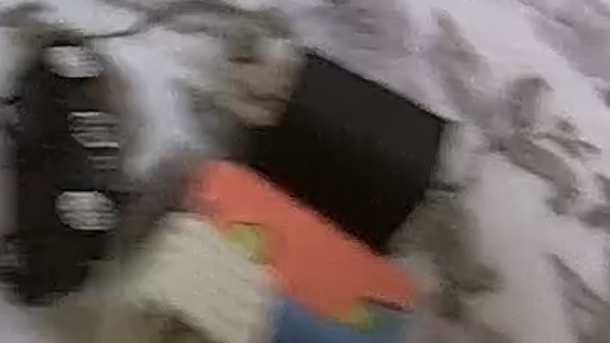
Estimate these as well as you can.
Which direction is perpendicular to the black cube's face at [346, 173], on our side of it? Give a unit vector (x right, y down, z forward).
(-0.23, 0.51, -0.83)
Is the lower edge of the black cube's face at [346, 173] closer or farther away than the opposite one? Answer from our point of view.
Farther away.
